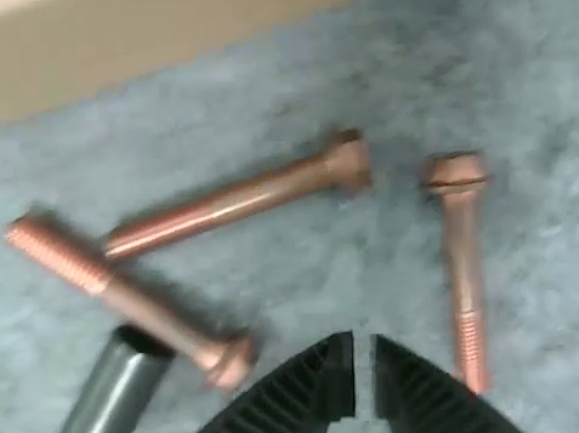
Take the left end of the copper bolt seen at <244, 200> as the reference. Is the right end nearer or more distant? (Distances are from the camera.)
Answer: Nearer
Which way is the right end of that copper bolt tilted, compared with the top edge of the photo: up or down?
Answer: Up
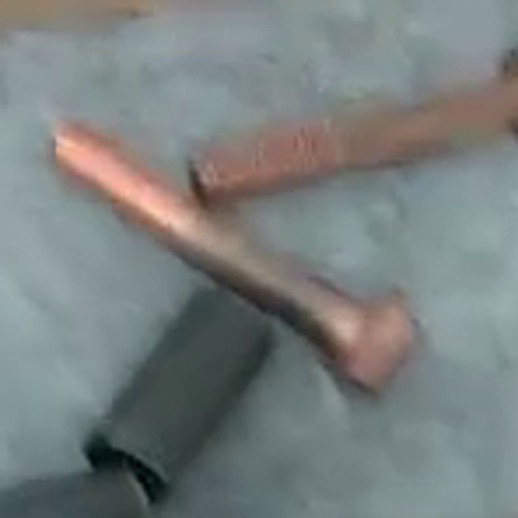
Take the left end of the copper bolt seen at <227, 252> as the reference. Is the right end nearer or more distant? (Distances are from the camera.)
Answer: Nearer
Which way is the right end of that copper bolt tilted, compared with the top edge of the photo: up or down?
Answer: Down
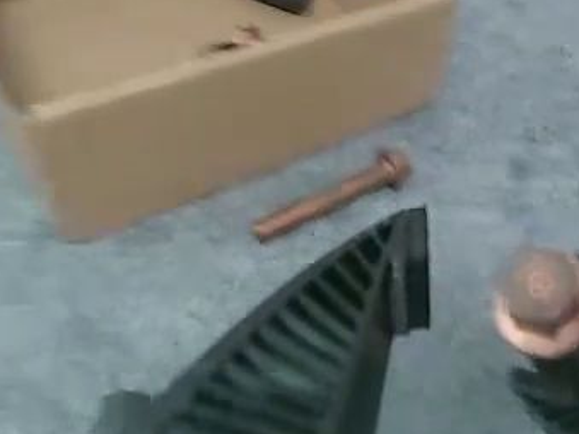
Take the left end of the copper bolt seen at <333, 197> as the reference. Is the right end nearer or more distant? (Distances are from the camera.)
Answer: More distant
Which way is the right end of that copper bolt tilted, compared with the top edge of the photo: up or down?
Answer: Up
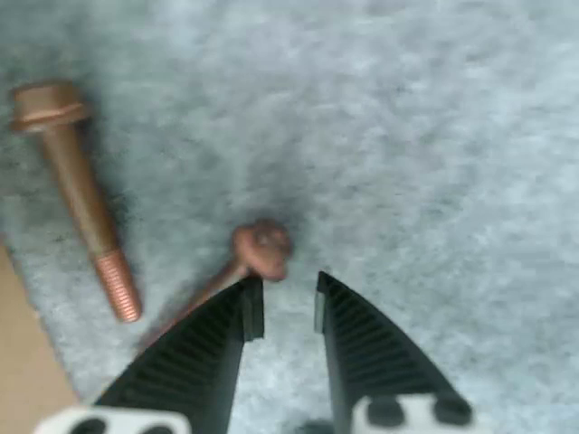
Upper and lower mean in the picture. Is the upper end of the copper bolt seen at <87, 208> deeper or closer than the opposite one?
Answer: Closer
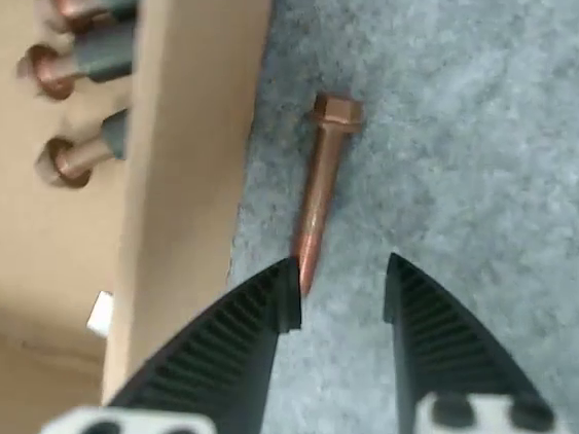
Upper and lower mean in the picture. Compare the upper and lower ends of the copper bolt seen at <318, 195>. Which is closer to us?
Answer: The upper end
